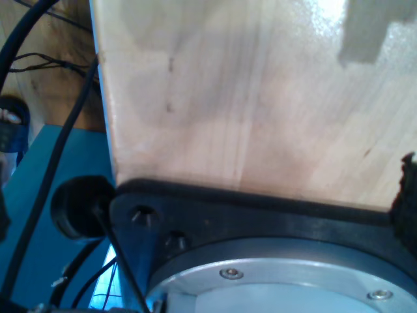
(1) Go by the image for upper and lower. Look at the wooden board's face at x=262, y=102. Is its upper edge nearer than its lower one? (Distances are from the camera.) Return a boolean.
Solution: True
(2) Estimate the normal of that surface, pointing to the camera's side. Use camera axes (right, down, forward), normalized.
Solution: x=-0.12, y=0.69, z=-0.71
